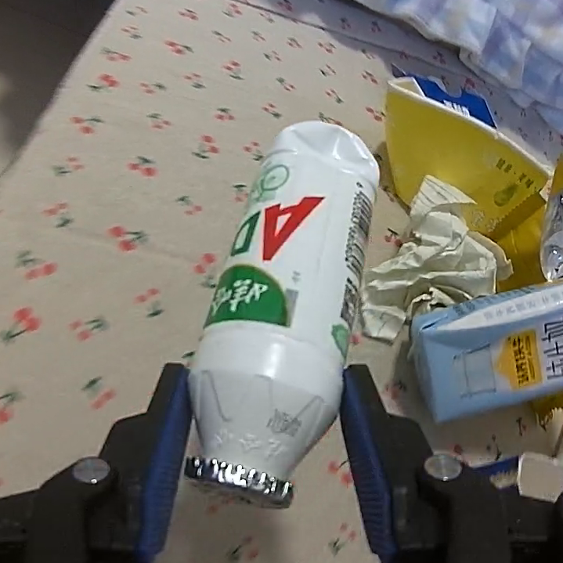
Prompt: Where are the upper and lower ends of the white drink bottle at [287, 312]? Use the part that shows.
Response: [331, 123] and [240, 499]

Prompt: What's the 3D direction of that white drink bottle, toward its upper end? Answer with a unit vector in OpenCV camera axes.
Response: [0.21, -0.85, 0.48]

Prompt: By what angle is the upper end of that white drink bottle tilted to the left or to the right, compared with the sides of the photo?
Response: to the right by 14 degrees

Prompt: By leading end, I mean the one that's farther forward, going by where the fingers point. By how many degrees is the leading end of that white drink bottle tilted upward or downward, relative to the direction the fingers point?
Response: upward by 43 degrees

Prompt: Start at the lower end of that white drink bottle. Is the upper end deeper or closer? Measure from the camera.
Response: deeper

